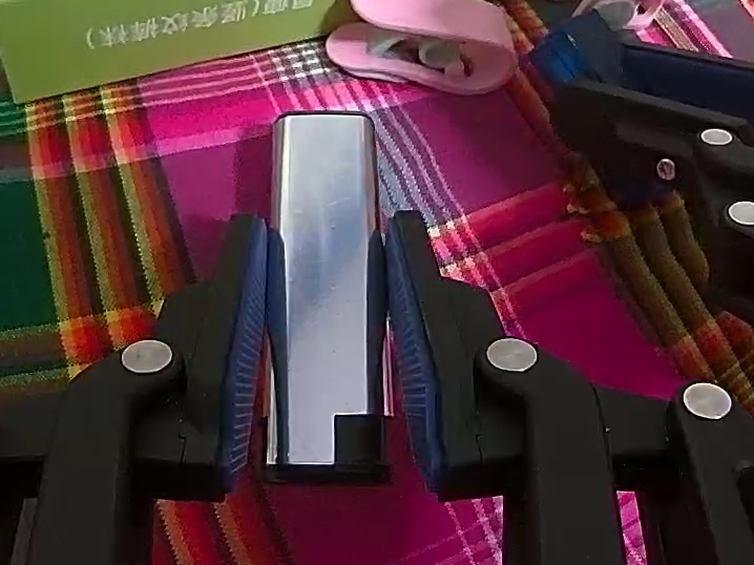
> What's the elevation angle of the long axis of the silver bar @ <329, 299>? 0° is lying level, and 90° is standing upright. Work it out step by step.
Ends: lower <336, 483>; upper <322, 113>
Axis, upper to lower (right, down, forward): (0.07, 0.93, -0.36)
Up: (0.21, -0.38, -0.90)
Result: 1 degree
